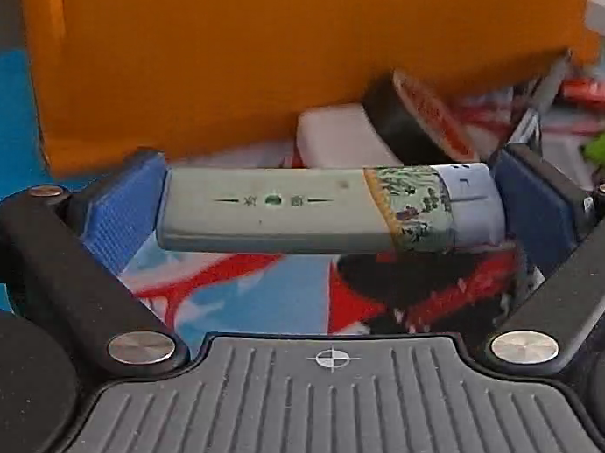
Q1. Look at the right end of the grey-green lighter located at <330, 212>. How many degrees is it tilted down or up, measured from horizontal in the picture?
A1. 1 degree up.

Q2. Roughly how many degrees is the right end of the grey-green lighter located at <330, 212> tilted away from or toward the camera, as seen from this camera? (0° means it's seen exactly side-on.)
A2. 1 degree toward.

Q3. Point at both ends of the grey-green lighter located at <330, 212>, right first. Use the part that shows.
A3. <505, 205> and <155, 208>

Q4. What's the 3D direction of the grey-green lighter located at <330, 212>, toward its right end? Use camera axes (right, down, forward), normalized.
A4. x=1.00, y=0.00, z=-0.06

